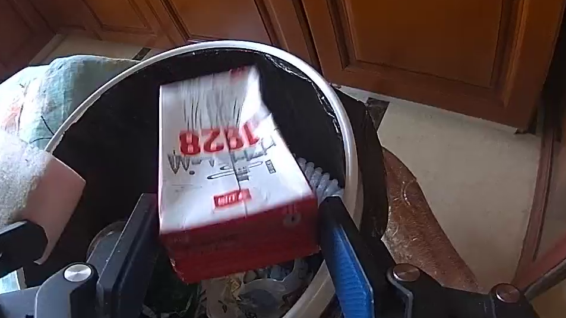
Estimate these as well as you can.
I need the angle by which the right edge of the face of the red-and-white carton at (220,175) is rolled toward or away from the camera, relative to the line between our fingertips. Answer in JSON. {"direction": "toward", "degrees": 10}
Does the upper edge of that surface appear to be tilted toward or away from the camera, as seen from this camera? away
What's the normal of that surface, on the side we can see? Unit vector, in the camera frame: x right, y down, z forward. x=-0.09, y=-0.65, z=-0.76
